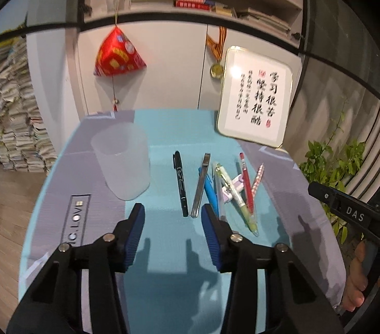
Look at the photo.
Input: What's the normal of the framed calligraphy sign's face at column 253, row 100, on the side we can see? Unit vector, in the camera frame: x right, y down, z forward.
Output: x=-0.08, y=0.32, z=-0.94
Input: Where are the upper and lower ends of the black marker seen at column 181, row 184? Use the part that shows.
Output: column 175, row 151 and column 186, row 217
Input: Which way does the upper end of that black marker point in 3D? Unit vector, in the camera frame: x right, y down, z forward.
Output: x=-0.17, y=-0.73, z=0.66
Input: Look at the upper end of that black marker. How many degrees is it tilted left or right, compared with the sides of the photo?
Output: 9 deg left
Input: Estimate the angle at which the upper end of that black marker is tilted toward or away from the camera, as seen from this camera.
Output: 38 deg away
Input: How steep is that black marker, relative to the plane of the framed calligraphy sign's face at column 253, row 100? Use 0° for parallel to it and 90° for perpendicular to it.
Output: 58 deg
